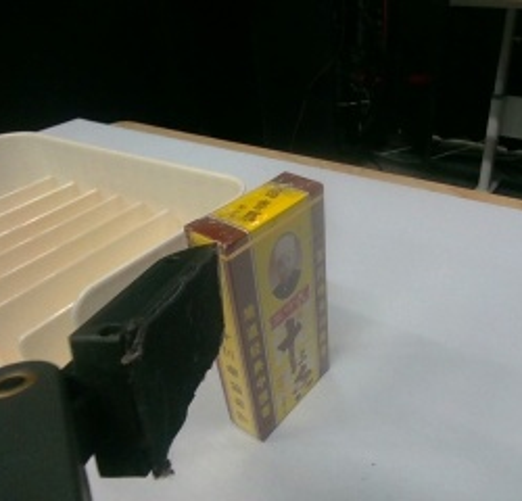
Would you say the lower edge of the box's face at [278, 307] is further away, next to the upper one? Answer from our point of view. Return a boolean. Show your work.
Normal (right, down, forward): x=0.72, y=0.33, z=-0.61
Result: True

